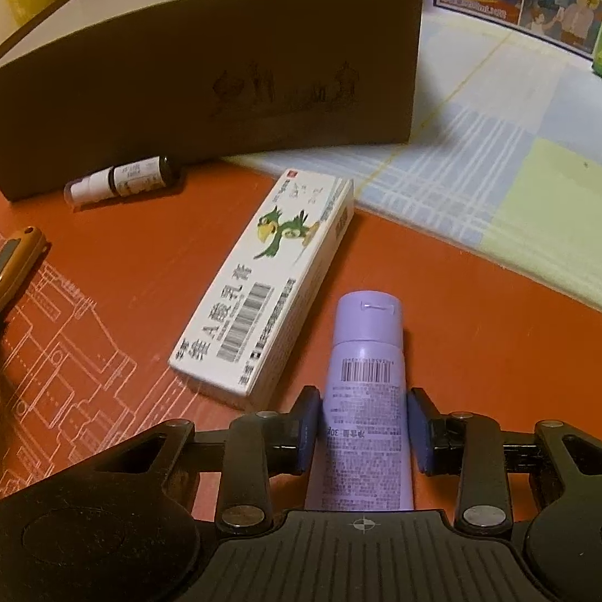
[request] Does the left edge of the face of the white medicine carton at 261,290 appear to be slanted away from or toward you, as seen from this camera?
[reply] away
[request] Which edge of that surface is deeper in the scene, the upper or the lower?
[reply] upper
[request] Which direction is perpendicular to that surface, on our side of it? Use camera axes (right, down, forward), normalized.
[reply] x=-0.11, y=-0.55, z=-0.83
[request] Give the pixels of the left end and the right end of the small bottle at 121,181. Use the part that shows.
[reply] 64,197 and 180,168
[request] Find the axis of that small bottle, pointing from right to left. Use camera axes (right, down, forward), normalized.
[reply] x=-0.98, y=0.10, z=0.15
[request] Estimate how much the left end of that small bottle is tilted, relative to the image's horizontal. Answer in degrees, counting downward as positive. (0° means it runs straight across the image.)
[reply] 14
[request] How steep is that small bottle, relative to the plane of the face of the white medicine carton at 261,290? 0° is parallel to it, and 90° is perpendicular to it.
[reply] 4°
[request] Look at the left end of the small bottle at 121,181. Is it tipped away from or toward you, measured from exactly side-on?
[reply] away
